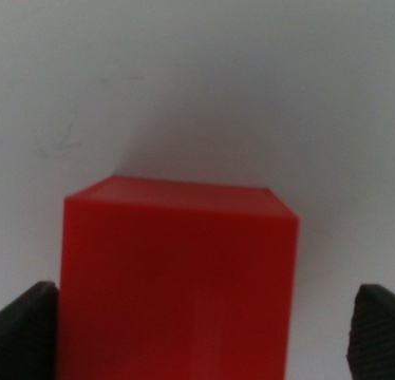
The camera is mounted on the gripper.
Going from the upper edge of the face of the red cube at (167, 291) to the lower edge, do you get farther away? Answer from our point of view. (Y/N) Y
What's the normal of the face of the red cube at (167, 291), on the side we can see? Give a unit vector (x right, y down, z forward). x=0.03, y=0.11, z=-0.99
